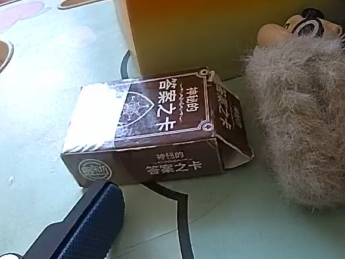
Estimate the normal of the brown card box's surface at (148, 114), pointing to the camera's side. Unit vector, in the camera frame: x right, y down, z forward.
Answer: [-0.19, -0.71, -0.67]
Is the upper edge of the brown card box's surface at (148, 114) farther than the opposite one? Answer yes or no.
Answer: yes
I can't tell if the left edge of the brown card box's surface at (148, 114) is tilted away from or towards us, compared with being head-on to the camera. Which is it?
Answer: away from us
